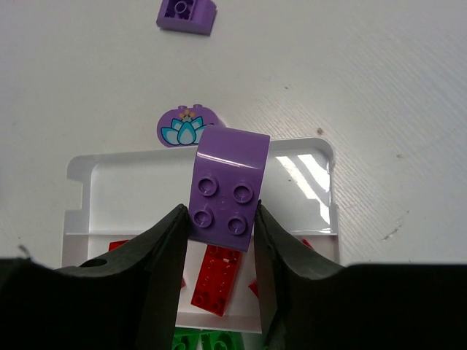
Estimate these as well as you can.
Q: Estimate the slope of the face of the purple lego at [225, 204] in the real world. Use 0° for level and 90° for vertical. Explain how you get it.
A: Normal (right, down, forward): x=-0.11, y=0.23, z=-0.97
Up: x=-0.23, y=-0.12, z=-0.97
Result: 21 deg
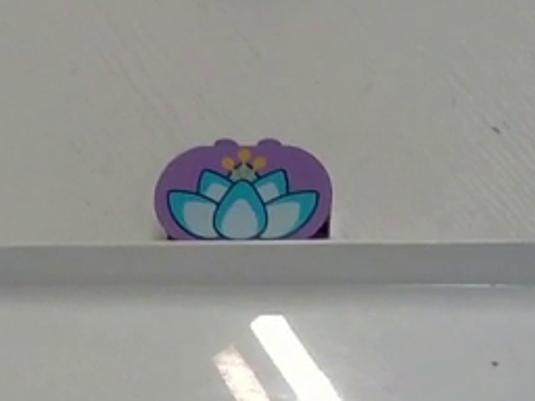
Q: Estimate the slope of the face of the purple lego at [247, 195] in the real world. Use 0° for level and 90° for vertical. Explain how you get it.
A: Normal (right, down, forward): x=-0.05, y=-0.45, z=-0.89
Up: x=-0.05, y=-0.46, z=-0.89
Result: 0 deg
